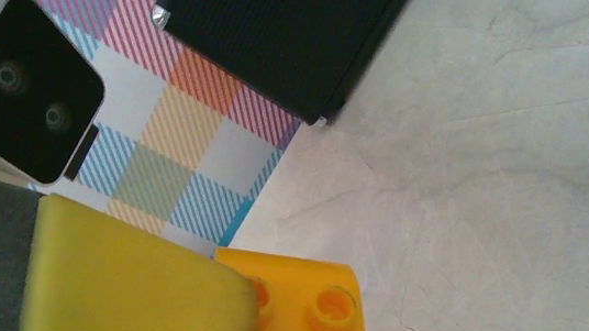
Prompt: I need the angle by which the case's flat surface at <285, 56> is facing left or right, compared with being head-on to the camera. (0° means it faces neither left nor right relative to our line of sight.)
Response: right by 20 degrees

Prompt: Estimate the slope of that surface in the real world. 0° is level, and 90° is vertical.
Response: 88 degrees

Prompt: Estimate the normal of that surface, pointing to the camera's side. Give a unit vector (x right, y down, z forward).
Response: [0.35, 0.30, -0.89]

